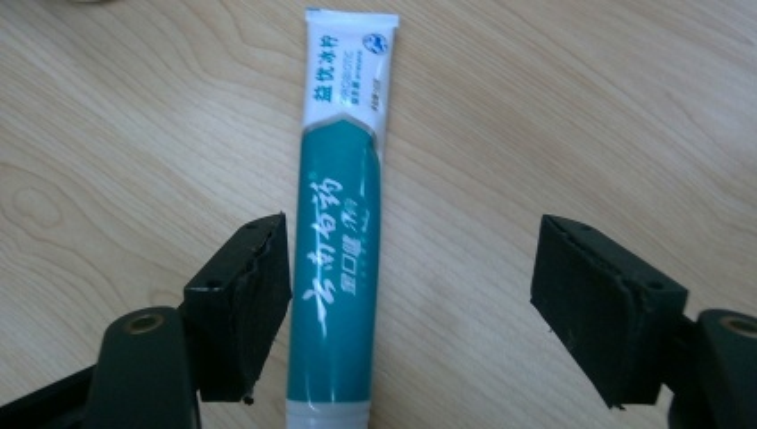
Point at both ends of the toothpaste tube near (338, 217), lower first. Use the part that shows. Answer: (326, 428) and (351, 10)
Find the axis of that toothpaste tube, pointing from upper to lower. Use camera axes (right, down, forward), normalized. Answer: [-0.02, 0.94, -0.33]
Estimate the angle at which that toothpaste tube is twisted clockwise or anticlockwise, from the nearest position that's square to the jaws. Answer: 1° clockwise.
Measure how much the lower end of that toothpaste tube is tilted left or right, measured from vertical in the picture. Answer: 3° left.
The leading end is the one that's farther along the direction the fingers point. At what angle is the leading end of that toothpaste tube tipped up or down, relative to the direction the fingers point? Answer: 53° up.
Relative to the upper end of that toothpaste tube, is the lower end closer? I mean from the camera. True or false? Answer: True.
